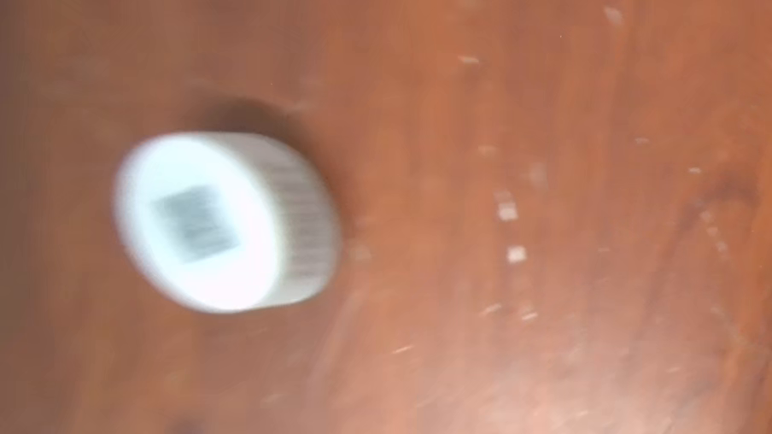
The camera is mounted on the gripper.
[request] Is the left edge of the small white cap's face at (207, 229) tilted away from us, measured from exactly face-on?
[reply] Yes
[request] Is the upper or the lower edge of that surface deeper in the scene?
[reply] The lower edge
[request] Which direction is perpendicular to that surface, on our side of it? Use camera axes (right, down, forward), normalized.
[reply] (-0.50, 0.10, -0.86)
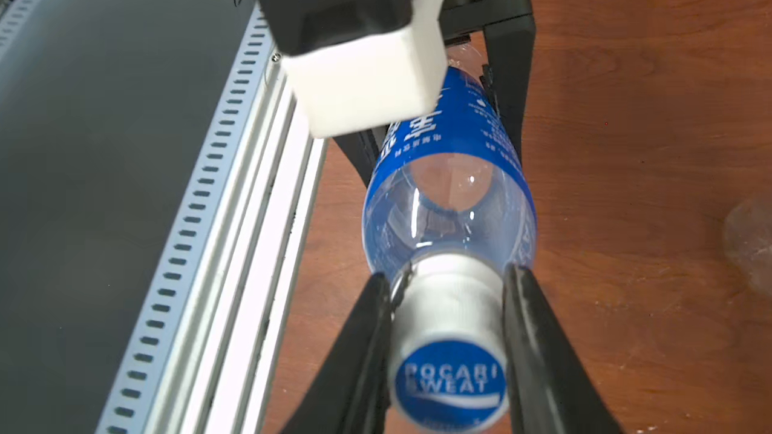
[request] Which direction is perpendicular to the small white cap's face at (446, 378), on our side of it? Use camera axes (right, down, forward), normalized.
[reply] (-0.19, 0.53, -0.83)
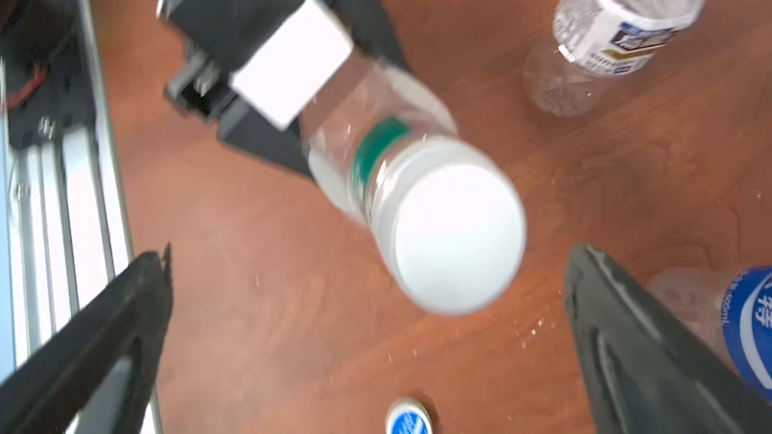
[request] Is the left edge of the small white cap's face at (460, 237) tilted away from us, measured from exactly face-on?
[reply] No
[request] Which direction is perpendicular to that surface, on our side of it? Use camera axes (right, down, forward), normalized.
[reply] (0.21, 0.37, -0.90)
